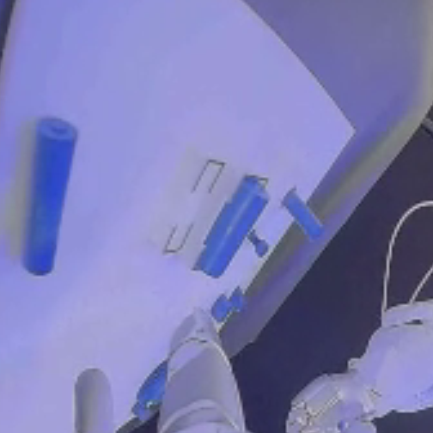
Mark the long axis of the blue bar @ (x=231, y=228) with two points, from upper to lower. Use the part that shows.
(x=260, y=180) and (x=204, y=275)

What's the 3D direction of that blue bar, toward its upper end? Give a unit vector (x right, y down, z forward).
[0.53, -0.77, -0.35]

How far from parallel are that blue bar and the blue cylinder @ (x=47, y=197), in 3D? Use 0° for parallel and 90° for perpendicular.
5°

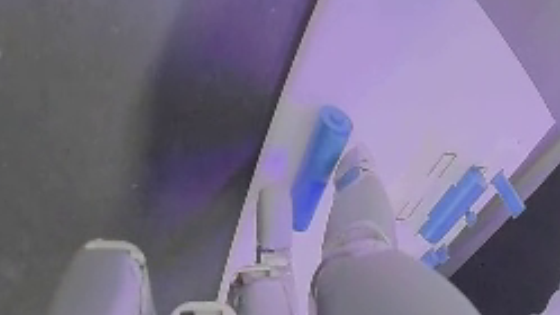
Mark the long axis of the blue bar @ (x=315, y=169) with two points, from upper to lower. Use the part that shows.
(x=338, y=109) and (x=294, y=228)

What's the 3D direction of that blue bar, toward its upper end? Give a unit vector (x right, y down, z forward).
[0.25, -0.76, -0.60]

